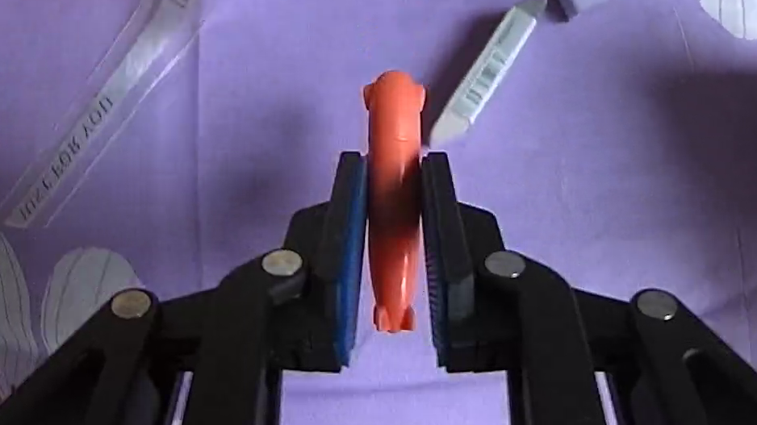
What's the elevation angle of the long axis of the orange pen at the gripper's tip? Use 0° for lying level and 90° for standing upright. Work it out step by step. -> Ends: upper 392,70; lower 396,333
Axis, lower to upper (right, down, forward): x=-0.01, y=-1.00, z=-0.04
Up: x=-0.08, y=-0.06, z=-1.00
Result: 5 deg
